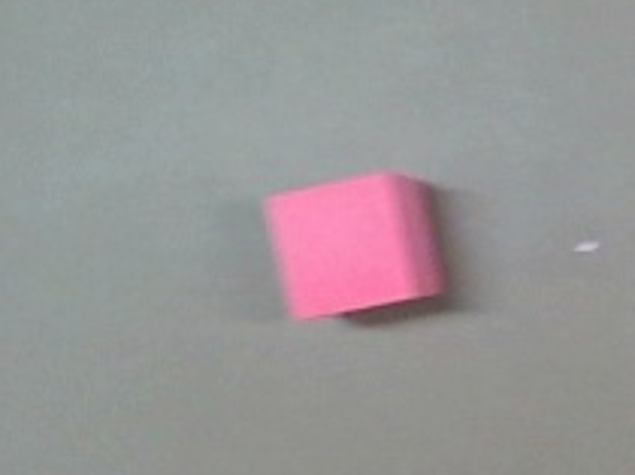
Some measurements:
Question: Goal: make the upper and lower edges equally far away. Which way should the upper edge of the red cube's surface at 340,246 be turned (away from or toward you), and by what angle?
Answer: turn it toward me by 2 degrees

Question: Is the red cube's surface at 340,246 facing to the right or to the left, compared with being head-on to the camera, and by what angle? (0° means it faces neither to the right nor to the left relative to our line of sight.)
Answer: to the left by 17 degrees

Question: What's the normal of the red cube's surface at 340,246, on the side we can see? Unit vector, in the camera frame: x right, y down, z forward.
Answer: x=-0.30, y=-0.03, z=-0.95

